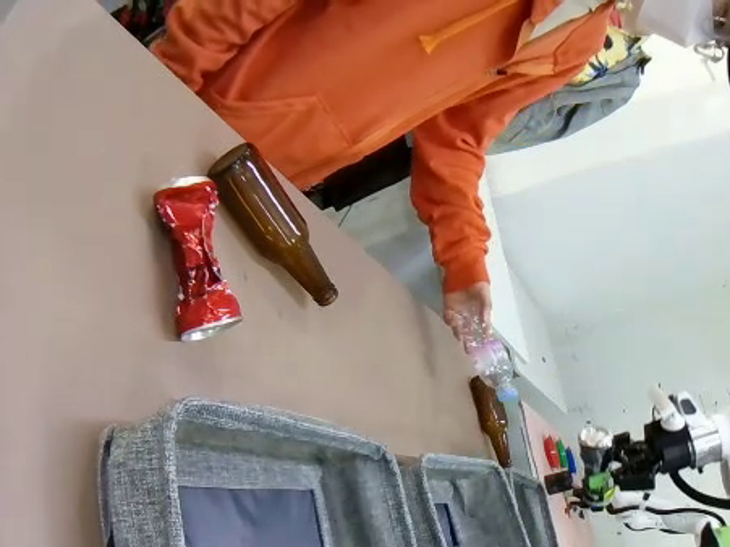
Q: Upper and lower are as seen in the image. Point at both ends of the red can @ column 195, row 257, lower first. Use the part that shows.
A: column 211, row 336 and column 183, row 178
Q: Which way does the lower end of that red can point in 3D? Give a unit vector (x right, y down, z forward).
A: (0.26, 0.93, -0.28)
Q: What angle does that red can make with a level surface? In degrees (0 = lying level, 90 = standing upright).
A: 1 deg
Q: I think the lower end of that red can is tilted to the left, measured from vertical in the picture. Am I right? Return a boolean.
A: False
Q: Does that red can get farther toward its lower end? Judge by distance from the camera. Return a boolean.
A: False
